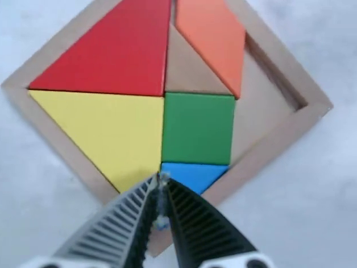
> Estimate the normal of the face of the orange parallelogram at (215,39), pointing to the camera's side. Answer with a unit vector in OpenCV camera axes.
[0.05, 0.00, -1.00]
